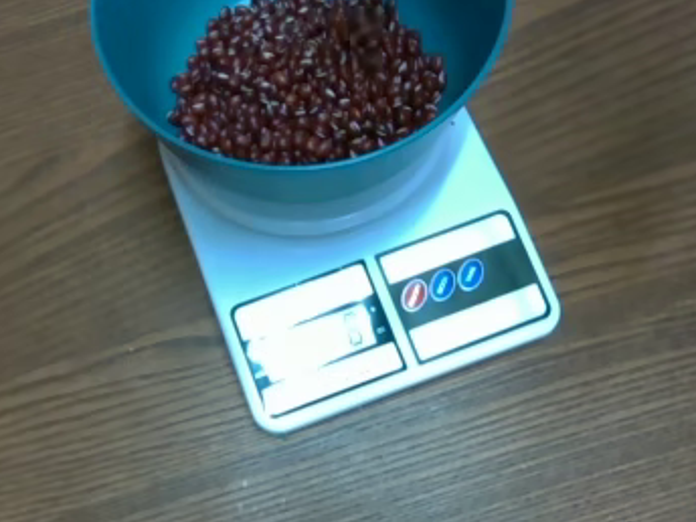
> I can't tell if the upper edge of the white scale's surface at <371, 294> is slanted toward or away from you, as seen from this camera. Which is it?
away
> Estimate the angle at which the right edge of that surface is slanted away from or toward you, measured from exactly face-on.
6° away
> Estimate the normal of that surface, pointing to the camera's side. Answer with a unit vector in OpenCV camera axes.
x=0.07, y=-0.29, z=-0.95
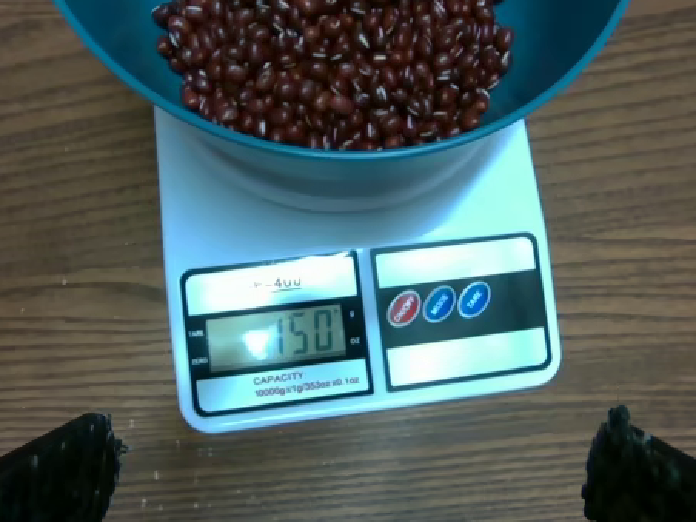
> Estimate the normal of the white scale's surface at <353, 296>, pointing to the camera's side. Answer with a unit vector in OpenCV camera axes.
x=0.06, y=-0.09, z=-0.99
